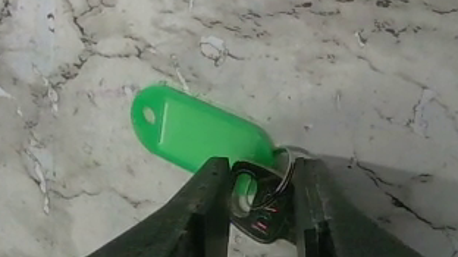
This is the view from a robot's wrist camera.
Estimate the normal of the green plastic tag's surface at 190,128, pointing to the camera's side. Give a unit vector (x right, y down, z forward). [-0.56, 0.17, -0.81]
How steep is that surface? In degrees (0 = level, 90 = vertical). 7 degrees
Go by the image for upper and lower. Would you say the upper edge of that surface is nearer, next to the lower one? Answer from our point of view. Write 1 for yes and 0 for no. 1
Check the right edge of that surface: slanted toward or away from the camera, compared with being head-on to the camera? Toward
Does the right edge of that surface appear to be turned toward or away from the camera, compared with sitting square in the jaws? Toward
